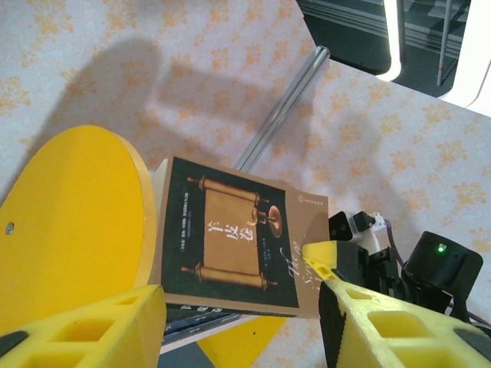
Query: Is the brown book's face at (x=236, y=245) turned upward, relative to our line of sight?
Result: Yes
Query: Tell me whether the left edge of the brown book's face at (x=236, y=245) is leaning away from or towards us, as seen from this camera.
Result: Towards
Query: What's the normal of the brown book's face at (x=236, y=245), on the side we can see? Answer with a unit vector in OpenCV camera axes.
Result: [0.65, -0.39, -0.65]
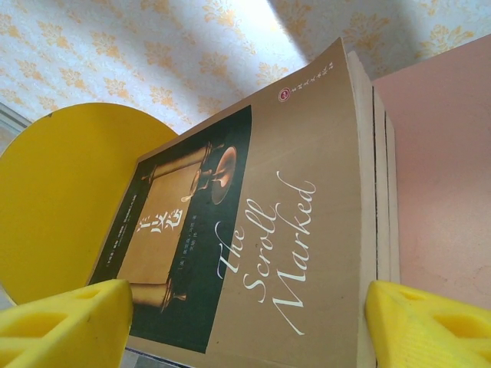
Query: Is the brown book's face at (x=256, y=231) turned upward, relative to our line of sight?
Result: Yes
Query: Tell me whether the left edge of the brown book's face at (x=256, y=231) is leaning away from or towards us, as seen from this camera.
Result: Away
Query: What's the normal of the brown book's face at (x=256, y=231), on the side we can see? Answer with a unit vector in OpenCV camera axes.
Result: [-0.67, -0.41, -0.61]
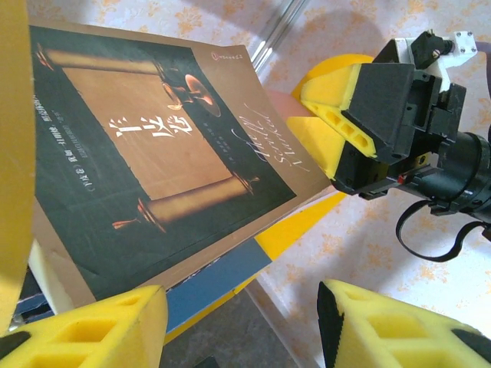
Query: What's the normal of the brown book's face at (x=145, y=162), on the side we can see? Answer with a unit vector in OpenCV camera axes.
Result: [0.59, -0.55, -0.59]
